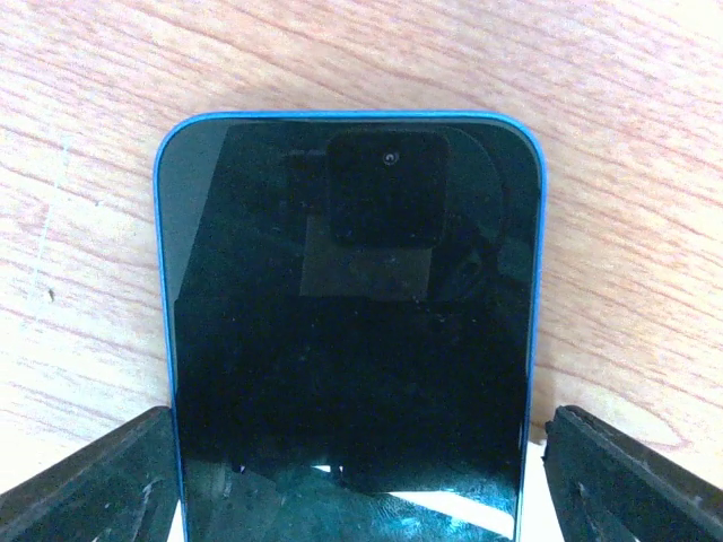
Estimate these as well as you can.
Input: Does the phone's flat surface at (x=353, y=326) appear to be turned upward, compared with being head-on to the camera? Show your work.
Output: Normal (right, down, forward): (0.01, 0.15, -0.99)
Result: No
